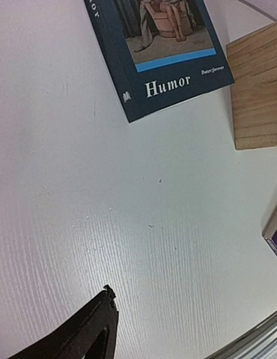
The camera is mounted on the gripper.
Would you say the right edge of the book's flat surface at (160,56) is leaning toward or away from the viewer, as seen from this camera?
away from the viewer
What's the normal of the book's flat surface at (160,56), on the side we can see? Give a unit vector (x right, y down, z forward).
[0.42, 0.02, -0.91]
